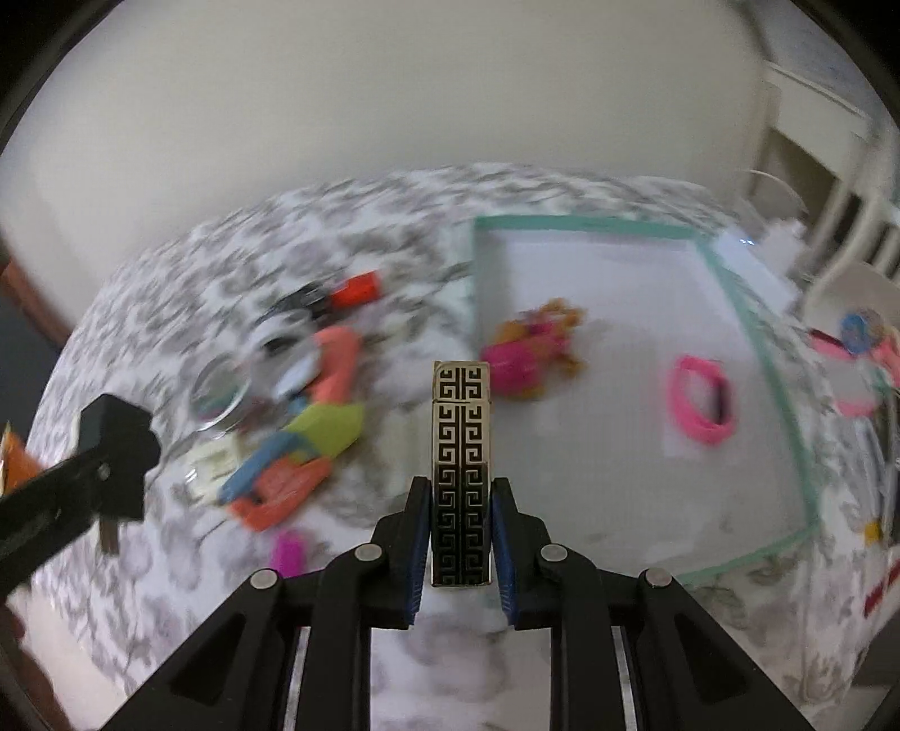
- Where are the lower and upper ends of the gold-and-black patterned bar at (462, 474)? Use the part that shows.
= (459, 586) and (463, 361)
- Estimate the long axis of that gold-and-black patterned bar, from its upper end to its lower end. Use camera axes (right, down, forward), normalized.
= [-0.02, 0.96, -0.27]
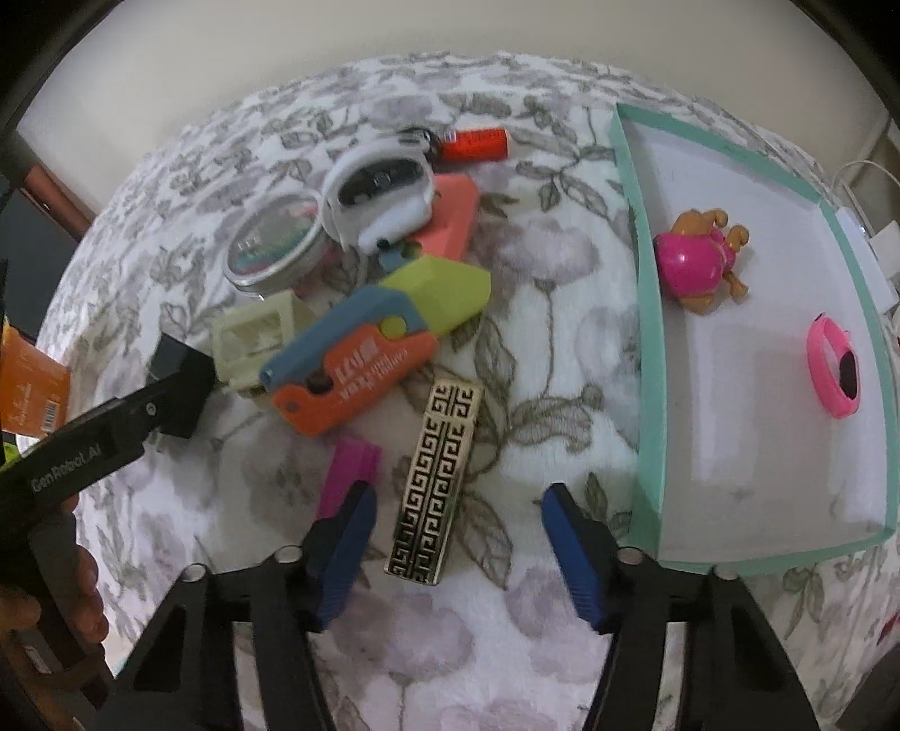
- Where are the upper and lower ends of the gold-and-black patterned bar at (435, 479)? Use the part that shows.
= (461, 377) and (409, 581)
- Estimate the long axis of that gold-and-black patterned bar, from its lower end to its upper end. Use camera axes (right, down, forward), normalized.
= [0.24, -0.92, 0.32]
